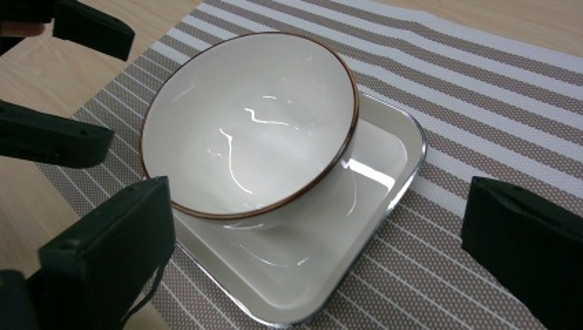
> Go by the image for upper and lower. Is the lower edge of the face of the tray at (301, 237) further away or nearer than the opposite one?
nearer
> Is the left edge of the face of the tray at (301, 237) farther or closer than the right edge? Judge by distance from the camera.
farther
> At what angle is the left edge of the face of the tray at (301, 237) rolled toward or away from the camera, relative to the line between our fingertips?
away from the camera by 12°
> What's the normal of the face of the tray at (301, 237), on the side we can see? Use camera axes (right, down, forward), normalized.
(-0.19, -0.46, -0.86)
